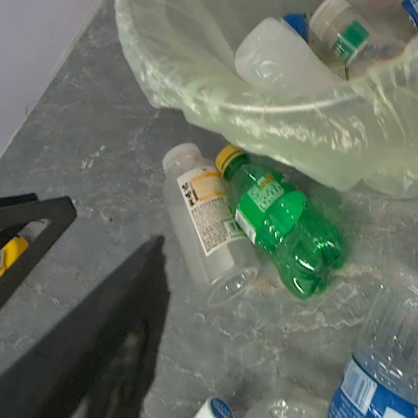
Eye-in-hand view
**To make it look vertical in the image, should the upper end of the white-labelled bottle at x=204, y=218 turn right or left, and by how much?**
turn it right by 21 degrees

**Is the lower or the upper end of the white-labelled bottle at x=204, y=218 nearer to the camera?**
the lower end

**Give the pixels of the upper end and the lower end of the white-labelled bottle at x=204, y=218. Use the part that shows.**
x=176, y=146 and x=234, y=296

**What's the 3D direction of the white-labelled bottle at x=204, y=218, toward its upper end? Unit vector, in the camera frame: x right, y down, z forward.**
(-0.39, -0.81, 0.44)

